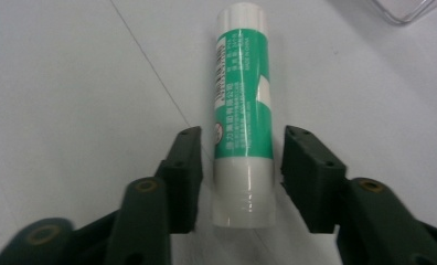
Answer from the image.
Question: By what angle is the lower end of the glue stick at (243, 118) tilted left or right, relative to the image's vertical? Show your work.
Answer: Ends: lower (245, 227); upper (241, 2)
Result: 1 deg right

